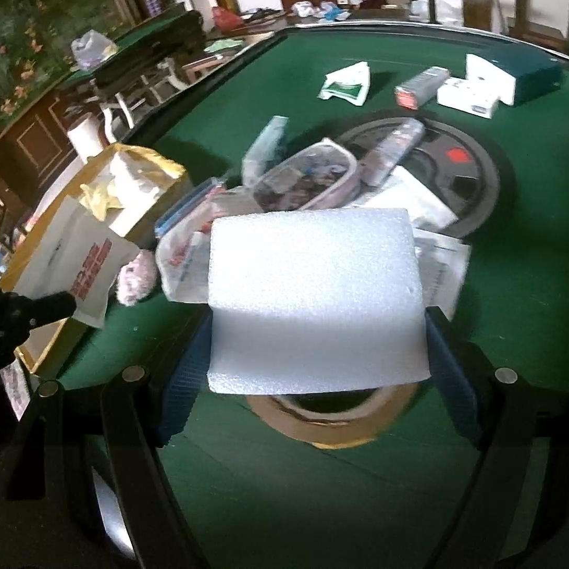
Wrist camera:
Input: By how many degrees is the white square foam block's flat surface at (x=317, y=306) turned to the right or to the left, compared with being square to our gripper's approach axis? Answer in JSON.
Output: {"direction": "left", "degrees": 5}
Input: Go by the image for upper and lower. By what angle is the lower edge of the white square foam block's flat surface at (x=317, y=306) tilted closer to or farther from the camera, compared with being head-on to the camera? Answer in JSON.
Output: {"direction": "closer", "degrees": 10}
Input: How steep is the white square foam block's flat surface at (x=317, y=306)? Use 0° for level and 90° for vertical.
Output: 16°
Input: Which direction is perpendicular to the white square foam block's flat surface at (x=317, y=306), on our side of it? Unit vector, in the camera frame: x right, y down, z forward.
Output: (-0.16, -0.24, -0.96)
